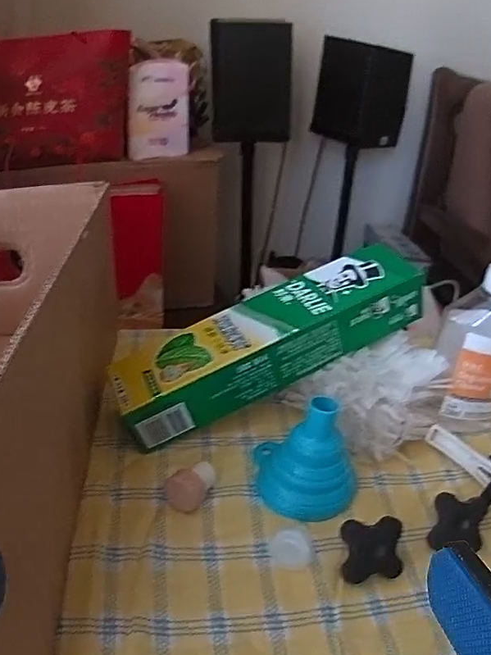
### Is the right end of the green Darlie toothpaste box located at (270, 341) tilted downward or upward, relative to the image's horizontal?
Upward

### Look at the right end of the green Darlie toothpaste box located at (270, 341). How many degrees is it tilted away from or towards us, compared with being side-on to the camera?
Away from us by 15°

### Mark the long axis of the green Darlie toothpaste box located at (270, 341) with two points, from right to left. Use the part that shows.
(420, 270) and (120, 414)

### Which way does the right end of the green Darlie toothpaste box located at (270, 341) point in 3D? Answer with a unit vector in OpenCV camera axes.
x=0.89, y=-0.42, z=0.19

